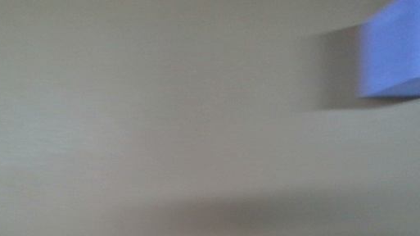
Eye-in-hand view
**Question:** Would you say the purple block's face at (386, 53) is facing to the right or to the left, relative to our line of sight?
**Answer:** to the left

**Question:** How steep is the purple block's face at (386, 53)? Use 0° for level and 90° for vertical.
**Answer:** 85°

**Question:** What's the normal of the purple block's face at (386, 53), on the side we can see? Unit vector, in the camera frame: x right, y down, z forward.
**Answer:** x=-0.98, y=0.15, z=-0.09

